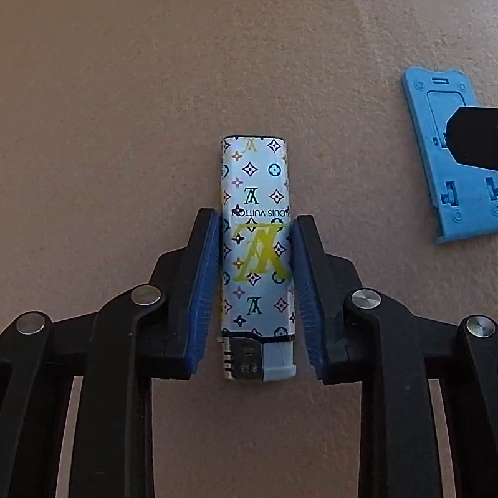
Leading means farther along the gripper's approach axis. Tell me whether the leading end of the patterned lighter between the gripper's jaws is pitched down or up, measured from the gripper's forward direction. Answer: up
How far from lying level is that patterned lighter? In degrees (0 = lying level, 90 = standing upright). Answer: 0°
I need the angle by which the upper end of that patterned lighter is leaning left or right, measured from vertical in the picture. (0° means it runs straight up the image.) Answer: 0°
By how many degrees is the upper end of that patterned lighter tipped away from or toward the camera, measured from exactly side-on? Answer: 6° away
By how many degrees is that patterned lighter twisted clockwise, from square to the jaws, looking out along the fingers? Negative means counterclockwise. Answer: 0
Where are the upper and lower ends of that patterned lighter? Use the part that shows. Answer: (255, 135) and (256, 380)
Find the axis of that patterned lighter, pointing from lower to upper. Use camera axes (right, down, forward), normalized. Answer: [0.00, -0.99, 0.11]
